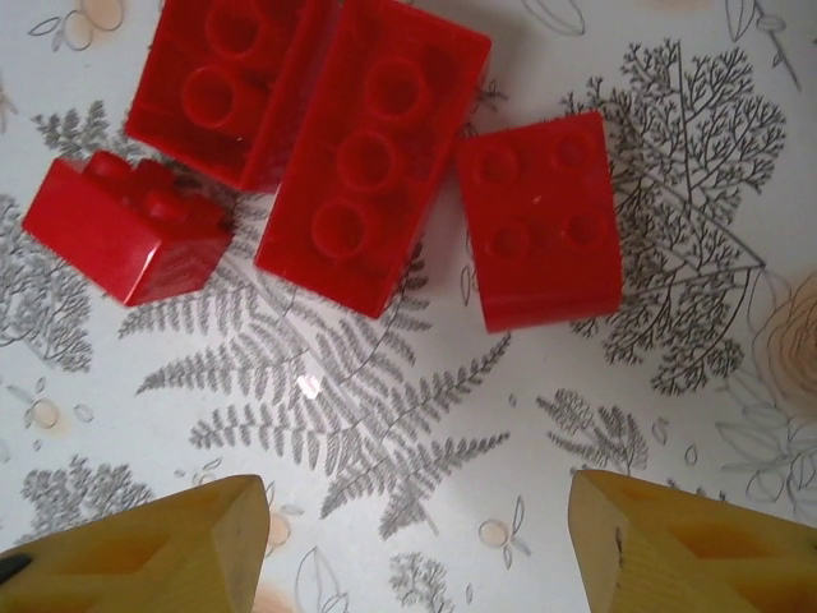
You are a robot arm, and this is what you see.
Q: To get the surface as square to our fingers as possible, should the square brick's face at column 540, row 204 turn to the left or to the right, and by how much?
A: turn it 5° right
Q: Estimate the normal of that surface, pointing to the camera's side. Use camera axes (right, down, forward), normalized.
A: [-0.10, 0.23, -0.97]
